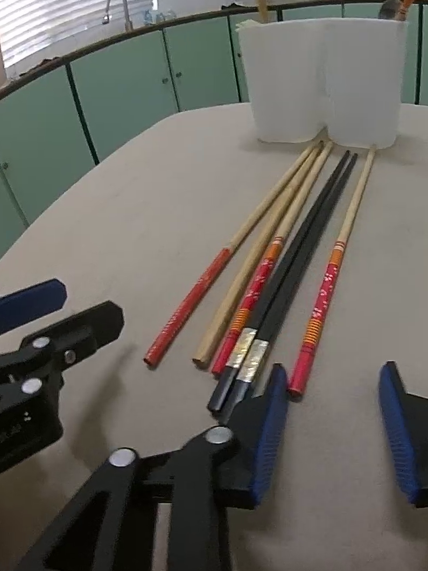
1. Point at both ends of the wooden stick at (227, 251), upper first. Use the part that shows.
(317, 144) and (148, 366)
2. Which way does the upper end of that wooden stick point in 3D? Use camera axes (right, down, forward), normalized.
[0.49, -0.69, 0.53]
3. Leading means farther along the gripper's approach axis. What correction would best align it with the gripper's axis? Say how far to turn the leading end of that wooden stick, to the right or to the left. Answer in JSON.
{"turn": "left", "degrees": 18}
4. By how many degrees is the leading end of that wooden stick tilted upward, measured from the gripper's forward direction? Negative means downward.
31
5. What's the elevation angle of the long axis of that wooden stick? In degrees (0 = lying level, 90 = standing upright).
1 deg.
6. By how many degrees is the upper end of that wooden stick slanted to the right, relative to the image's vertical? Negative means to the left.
37
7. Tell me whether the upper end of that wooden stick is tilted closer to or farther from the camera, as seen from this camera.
Farther.
